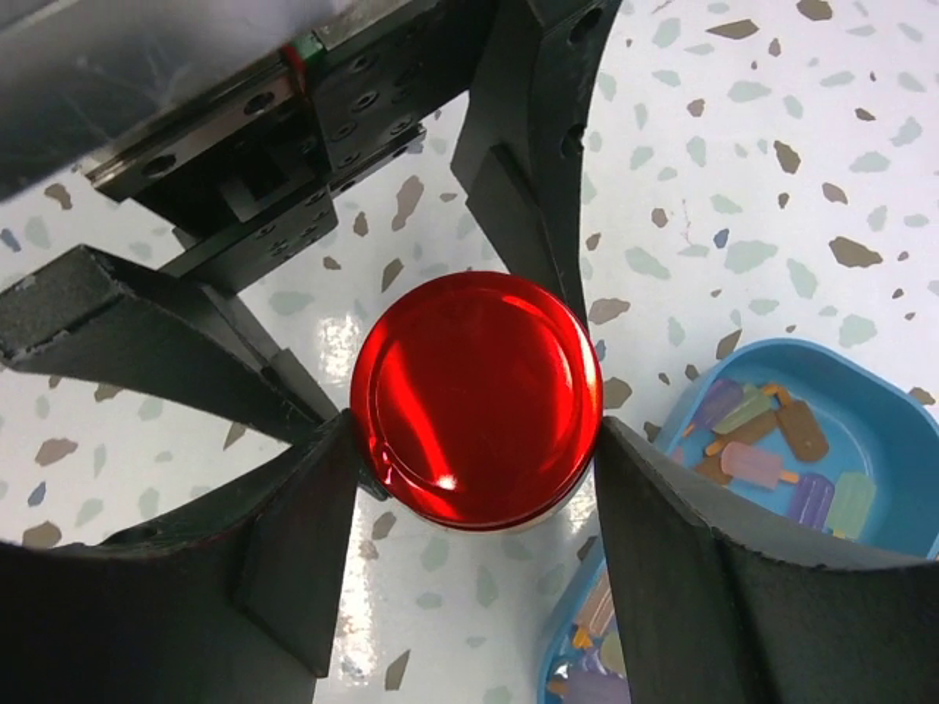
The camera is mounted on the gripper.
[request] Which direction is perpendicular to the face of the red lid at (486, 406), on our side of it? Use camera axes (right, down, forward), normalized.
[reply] [-0.09, -0.27, -0.96]
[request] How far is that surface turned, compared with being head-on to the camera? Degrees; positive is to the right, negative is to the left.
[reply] -4
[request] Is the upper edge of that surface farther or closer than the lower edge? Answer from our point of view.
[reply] Farther.
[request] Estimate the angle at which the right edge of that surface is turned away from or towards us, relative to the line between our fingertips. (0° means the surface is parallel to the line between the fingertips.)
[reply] 4 deg towards.
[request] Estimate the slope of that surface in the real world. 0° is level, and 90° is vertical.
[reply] 3 deg.
